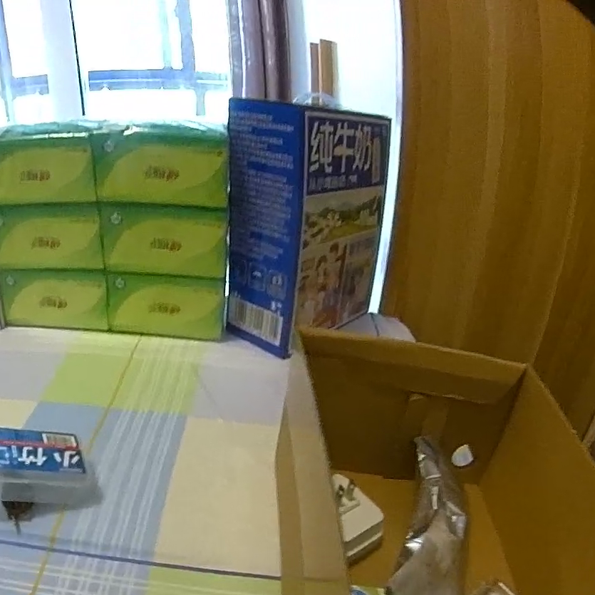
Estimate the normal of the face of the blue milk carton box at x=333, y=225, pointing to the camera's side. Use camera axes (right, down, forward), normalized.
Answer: (0.82, 0.32, -0.47)
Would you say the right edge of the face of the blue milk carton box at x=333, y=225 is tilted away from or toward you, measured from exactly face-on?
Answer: away from me
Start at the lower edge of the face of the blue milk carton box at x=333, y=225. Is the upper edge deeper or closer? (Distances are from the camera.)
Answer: closer
